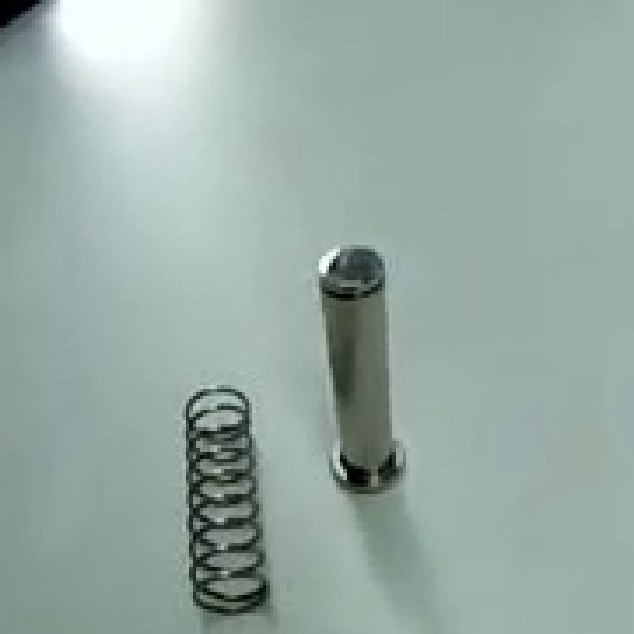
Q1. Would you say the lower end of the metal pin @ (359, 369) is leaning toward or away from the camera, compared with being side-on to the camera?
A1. Away

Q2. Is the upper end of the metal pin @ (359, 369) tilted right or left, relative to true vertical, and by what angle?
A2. 0 deg

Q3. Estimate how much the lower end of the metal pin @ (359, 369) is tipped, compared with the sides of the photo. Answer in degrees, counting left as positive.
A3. -5

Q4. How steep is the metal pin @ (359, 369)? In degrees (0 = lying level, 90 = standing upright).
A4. 89 deg

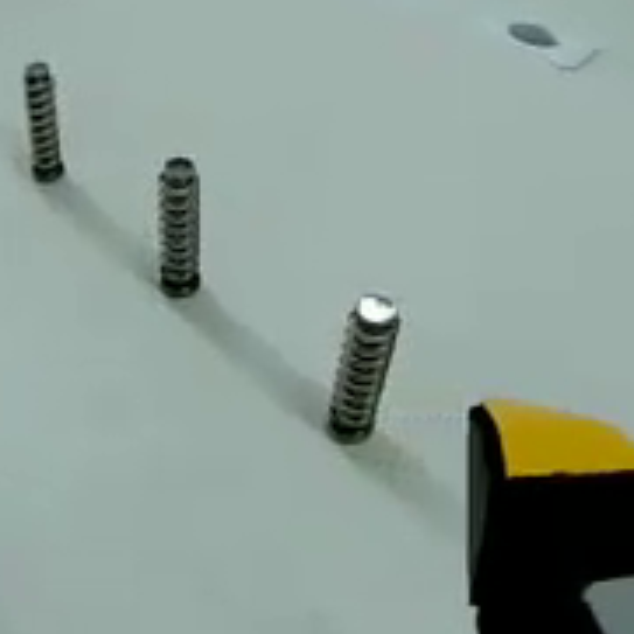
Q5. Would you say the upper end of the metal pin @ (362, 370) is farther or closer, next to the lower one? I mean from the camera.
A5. Closer

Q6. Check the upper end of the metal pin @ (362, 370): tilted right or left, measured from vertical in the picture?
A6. Right

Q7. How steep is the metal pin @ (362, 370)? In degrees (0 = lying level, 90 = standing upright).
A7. 89 deg

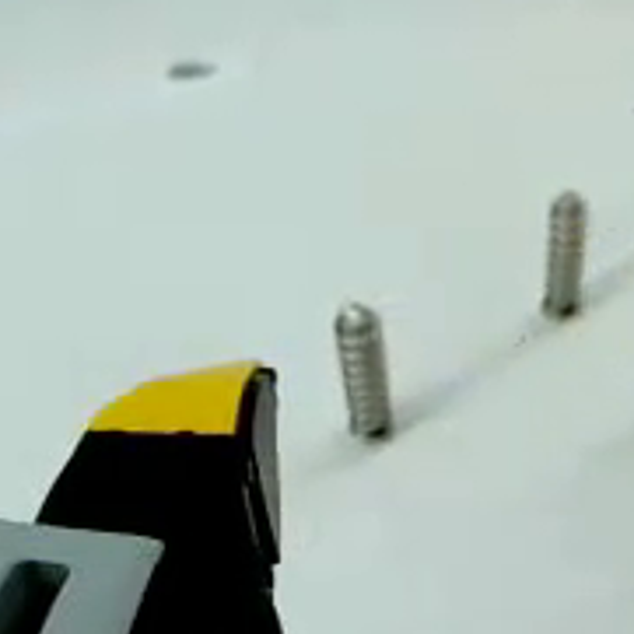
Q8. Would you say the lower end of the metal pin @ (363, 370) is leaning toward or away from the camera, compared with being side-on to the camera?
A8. Away

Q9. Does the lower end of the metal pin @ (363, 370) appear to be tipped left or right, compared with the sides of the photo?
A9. Right

